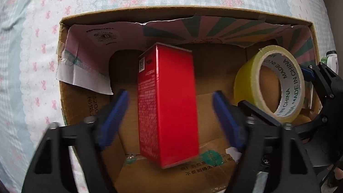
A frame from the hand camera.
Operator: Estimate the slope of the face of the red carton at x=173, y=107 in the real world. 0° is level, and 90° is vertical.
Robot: 14 deg
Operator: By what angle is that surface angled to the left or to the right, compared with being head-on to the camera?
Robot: Right by 18 deg
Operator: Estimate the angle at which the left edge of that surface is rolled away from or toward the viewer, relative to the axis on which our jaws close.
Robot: Toward by 16 deg
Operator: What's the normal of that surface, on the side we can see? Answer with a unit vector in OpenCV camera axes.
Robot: [0.29, -0.02, -0.96]
